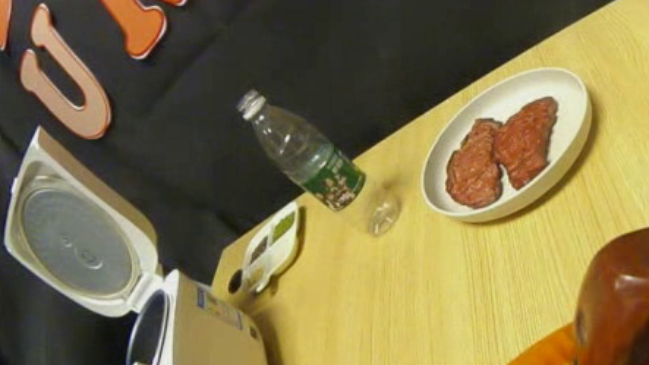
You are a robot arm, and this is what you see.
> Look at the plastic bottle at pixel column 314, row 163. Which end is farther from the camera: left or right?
Right.
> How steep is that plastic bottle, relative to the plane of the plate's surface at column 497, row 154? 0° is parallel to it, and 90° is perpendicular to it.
81°.
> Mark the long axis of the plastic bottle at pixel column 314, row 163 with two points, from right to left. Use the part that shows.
column 391, row 225 and column 244, row 95
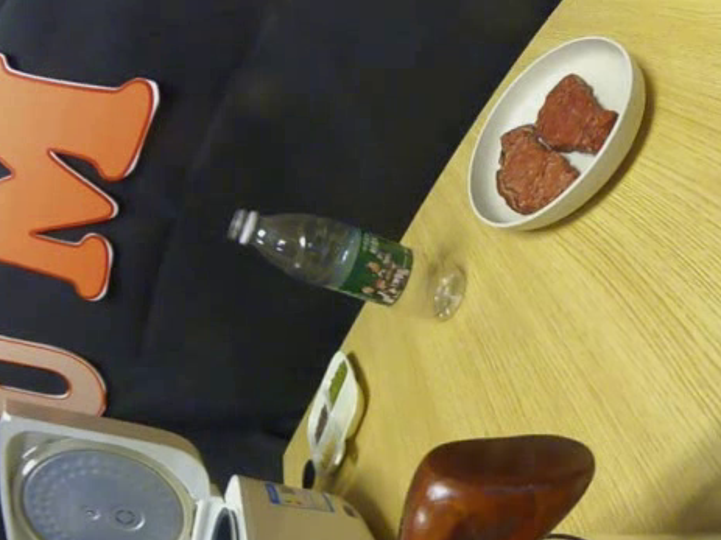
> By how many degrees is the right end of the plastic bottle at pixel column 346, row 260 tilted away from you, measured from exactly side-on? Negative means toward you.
8
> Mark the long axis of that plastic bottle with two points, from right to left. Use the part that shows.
column 460, row 300 and column 231, row 223
